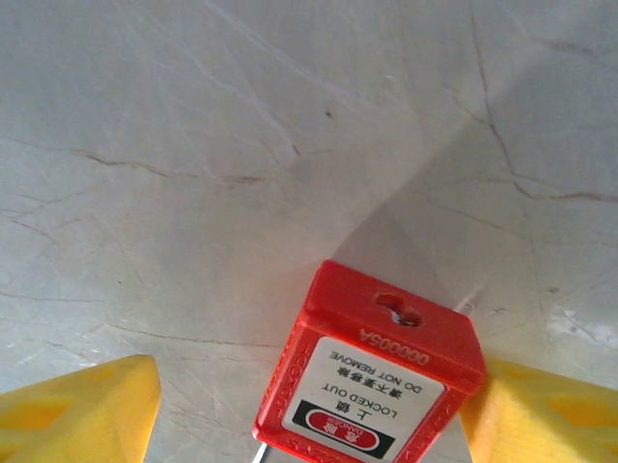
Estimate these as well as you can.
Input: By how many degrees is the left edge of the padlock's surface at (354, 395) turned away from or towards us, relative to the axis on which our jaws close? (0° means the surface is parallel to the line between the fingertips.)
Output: 11° away from us
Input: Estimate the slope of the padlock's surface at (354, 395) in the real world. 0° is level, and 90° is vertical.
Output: 1°
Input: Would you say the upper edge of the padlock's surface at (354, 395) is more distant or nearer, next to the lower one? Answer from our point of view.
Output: nearer
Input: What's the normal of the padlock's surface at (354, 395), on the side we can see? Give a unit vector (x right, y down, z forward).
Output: (-0.17, 0.38, -0.91)
